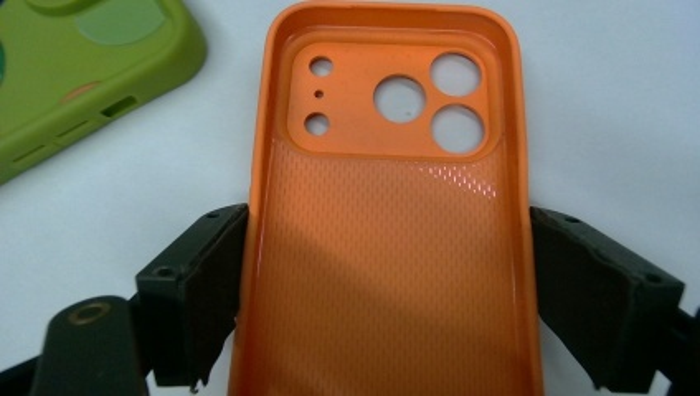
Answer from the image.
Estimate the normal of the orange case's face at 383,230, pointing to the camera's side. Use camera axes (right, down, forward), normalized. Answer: (-0.02, -0.23, -0.97)
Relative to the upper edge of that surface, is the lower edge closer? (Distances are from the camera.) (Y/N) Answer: Y
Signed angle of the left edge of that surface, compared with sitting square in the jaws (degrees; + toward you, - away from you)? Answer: -2
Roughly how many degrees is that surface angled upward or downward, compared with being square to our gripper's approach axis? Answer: 31 degrees up
